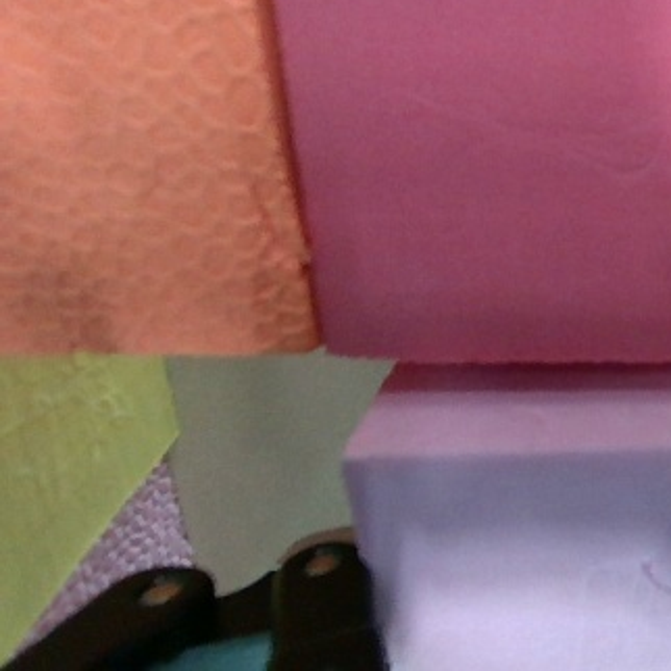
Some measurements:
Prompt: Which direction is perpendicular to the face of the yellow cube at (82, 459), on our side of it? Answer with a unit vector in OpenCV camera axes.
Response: [0.96, 0.02, -0.28]

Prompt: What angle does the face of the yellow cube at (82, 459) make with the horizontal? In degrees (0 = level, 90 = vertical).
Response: 85°.

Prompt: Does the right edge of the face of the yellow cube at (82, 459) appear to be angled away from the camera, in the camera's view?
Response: Yes.

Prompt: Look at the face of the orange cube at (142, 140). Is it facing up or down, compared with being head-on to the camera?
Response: Down.

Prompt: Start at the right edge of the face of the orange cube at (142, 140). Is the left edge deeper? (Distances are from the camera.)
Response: Yes.

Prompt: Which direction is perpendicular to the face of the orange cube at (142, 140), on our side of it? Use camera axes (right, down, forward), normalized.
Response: [-0.34, 0.50, -0.80]

